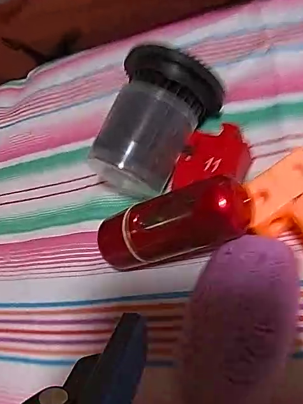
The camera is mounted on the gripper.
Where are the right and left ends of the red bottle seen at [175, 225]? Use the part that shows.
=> [251, 200] and [99, 250]
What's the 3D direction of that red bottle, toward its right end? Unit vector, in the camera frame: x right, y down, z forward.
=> (0.81, -0.30, -0.50)
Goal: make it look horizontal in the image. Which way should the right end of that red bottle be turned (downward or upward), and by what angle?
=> turn it downward by 18 deg
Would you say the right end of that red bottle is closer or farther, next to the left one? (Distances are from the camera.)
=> closer
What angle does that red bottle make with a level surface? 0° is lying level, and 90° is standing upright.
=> 10 deg
